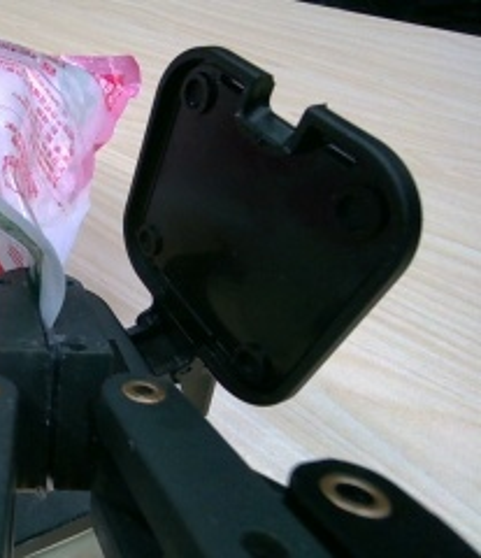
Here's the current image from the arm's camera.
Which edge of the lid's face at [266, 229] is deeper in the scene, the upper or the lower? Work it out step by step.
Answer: Normal (right, down, forward): (-0.75, 0.25, -0.61)
Result: Lower.
